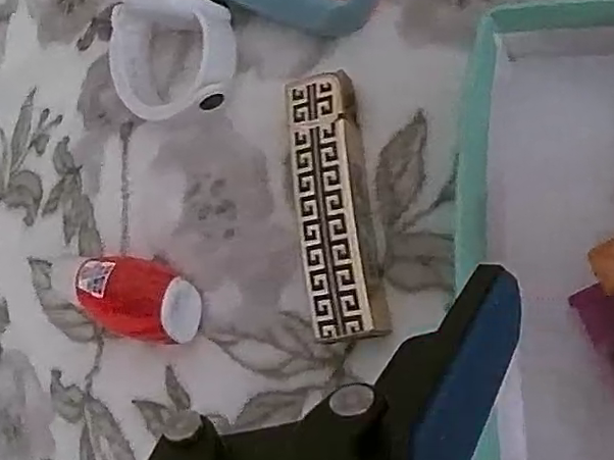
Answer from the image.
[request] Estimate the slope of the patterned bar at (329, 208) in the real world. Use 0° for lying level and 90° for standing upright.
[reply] 1 degree
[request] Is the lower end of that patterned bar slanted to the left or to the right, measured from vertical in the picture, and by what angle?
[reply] 8 degrees right
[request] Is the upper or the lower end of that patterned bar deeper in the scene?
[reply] upper
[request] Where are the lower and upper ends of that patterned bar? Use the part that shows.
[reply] (354, 342) and (316, 73)
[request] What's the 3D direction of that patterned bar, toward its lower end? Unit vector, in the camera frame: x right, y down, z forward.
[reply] [0.12, 0.97, -0.22]
